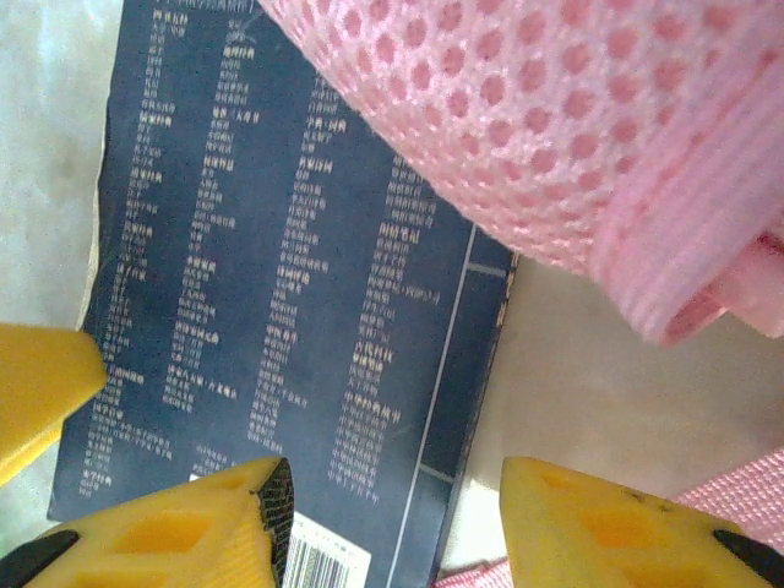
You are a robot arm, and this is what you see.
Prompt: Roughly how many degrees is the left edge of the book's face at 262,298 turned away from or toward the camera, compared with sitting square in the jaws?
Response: 20° away from the camera.

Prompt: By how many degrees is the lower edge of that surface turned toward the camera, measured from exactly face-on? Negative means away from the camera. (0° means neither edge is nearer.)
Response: -3

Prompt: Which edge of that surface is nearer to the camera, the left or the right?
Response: The right edge.

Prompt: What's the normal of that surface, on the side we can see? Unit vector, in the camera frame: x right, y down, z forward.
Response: (-0.34, 0.03, -0.94)

